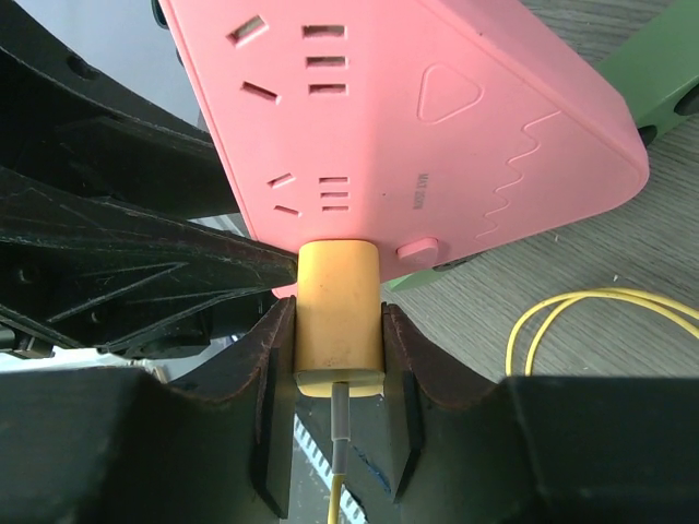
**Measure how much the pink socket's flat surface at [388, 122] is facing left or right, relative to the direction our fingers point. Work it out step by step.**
Normal (right, down, forward): [0.00, 0.87, -0.50]
Fingers: [0.01, -0.77, 0.64]
Result: 1 degree right

